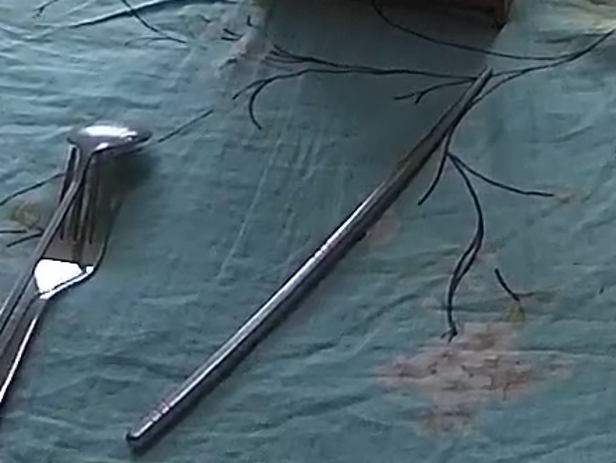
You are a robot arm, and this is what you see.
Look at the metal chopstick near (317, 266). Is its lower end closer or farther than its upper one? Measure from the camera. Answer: closer
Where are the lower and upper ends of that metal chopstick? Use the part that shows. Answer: (128, 445) and (492, 69)
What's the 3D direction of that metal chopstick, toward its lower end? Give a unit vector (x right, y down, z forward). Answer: [-0.58, 0.62, -0.52]
